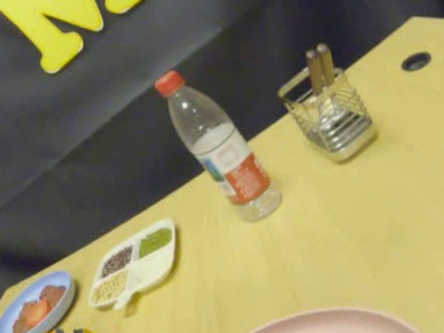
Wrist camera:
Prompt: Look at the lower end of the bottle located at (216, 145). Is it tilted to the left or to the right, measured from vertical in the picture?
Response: right

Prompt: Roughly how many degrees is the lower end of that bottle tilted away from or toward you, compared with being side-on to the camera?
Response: 13 deg away

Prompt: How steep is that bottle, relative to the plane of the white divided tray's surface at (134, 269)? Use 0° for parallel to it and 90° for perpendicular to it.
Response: 80 deg

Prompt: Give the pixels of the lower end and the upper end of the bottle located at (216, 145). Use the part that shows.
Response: (263, 216) and (164, 76)

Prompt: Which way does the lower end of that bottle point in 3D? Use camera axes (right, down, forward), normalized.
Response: x=0.51, y=0.82, z=0.27

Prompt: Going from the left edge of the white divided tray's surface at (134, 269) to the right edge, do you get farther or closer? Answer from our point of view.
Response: closer

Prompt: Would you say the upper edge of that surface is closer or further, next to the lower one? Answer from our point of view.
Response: further

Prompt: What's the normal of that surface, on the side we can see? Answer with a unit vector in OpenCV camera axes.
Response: x=-0.56, y=-0.72, z=-0.41

